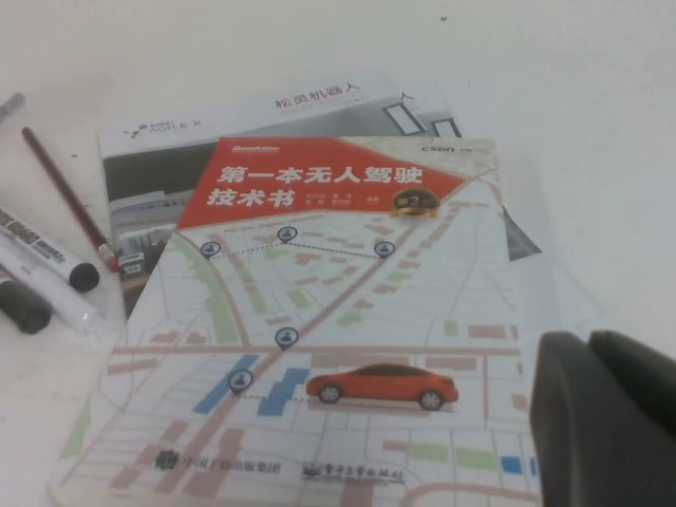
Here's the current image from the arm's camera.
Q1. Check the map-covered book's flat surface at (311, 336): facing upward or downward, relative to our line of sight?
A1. up

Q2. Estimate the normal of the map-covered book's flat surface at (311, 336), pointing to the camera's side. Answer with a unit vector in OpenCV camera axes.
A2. [-0.05, -0.75, -0.65]

